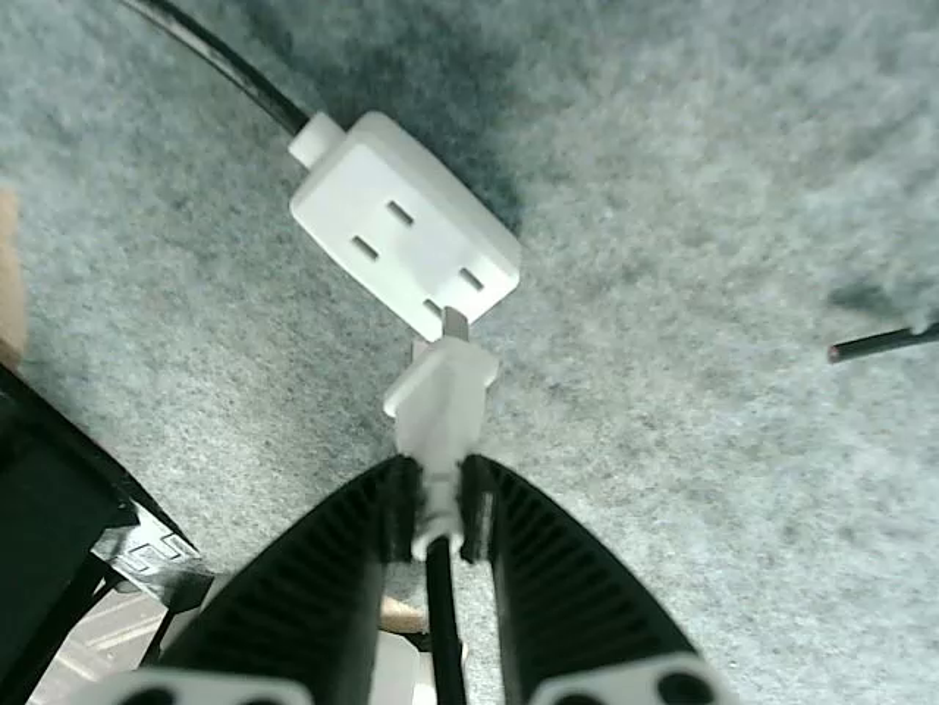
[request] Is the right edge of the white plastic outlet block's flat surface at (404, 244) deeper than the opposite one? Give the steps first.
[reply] Normal (right, down, forward): (-0.12, 0.55, -0.83)
Result: No.
